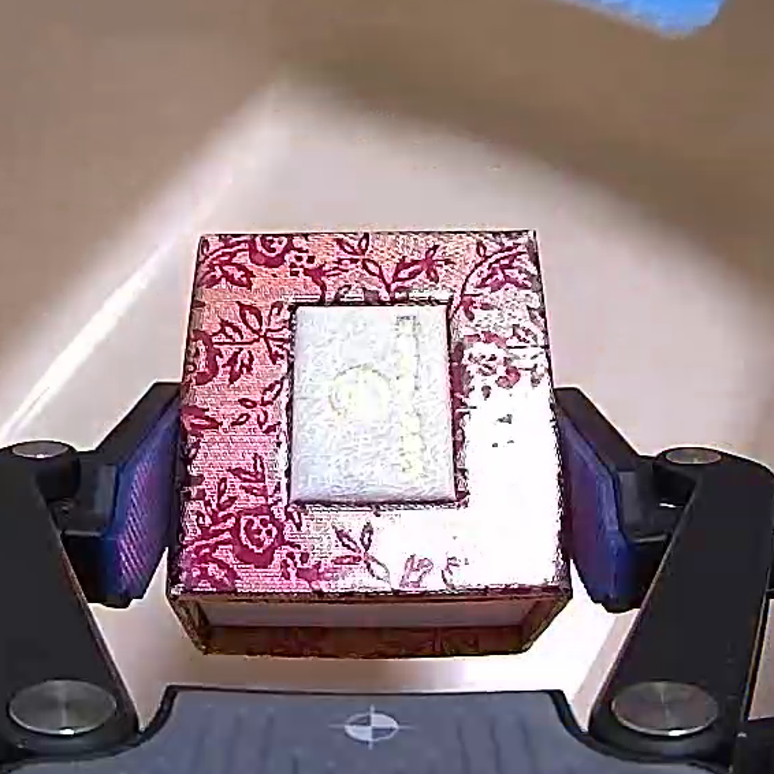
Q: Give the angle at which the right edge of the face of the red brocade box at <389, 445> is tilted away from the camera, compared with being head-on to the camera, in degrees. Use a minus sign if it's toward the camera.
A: 0
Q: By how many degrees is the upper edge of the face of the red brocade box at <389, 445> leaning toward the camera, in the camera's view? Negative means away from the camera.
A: -23
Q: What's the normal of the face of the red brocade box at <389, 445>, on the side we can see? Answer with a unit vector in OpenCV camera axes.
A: (0.00, -0.44, -0.90)
